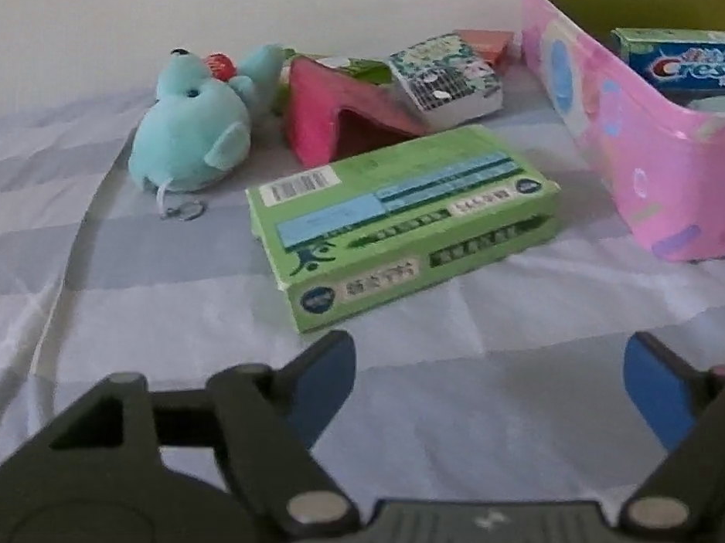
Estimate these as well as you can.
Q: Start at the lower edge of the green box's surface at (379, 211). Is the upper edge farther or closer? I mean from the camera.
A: farther
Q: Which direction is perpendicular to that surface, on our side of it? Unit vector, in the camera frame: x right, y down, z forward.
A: (-0.16, -0.73, -0.66)
